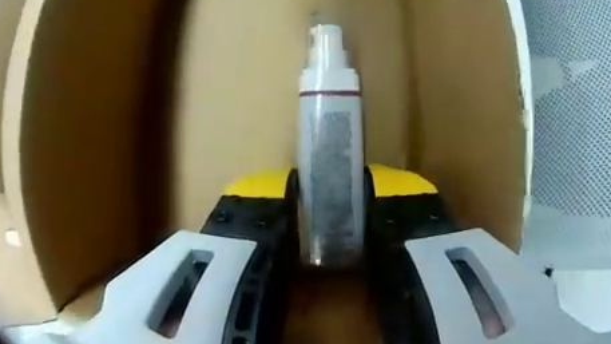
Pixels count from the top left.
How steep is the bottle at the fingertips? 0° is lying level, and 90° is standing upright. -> 6 deg
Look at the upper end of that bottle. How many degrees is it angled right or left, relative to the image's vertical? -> 1 deg left
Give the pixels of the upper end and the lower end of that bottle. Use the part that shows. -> x=328, y=24 and x=333, y=267
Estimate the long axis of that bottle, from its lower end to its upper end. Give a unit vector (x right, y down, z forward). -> [0.00, -1.00, -0.03]
